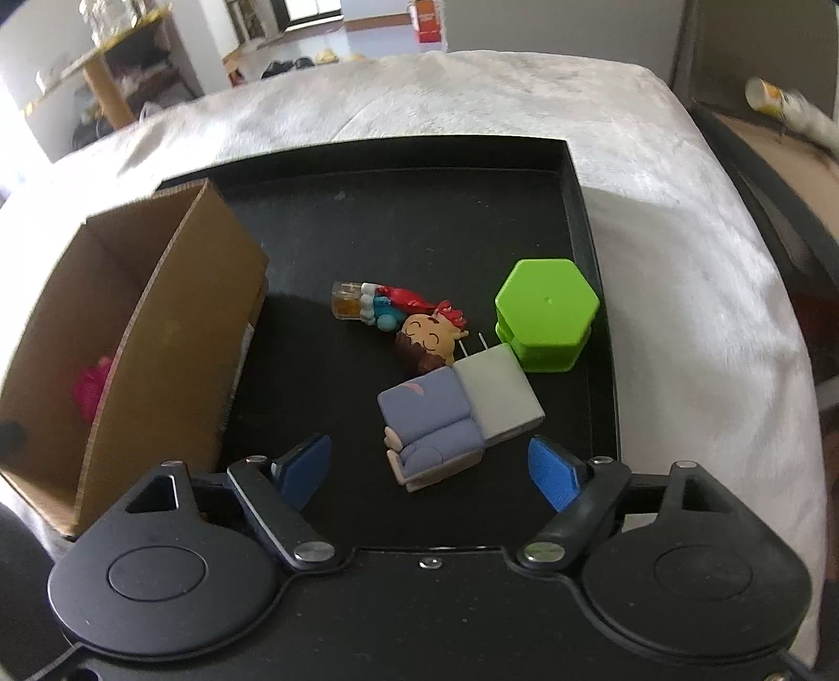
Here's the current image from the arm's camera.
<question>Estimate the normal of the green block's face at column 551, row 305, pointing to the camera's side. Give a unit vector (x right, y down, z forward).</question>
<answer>x=-0.24, y=-0.28, z=-0.93</answer>
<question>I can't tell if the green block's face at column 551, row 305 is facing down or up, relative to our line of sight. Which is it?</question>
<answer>up</answer>
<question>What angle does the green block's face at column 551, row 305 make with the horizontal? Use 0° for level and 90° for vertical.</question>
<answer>14°</answer>
